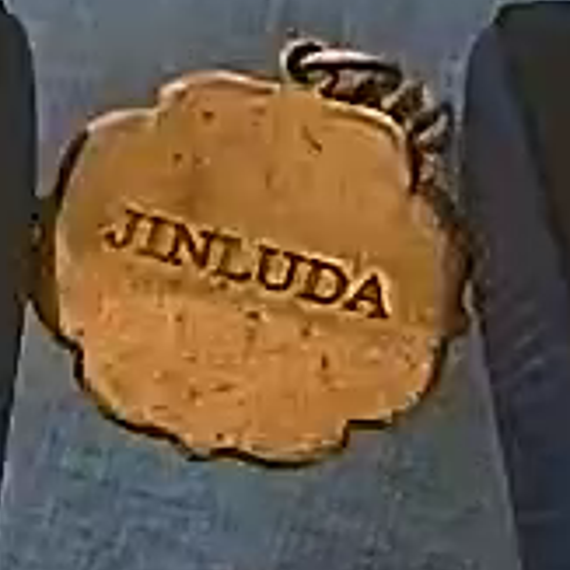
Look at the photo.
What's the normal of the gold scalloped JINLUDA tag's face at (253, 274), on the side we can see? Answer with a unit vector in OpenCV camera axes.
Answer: (-0.05, -0.09, -0.99)
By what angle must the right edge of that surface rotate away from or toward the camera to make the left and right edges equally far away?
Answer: Turn it away from the camera by 4°
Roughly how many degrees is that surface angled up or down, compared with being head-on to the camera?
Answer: Up by 5°
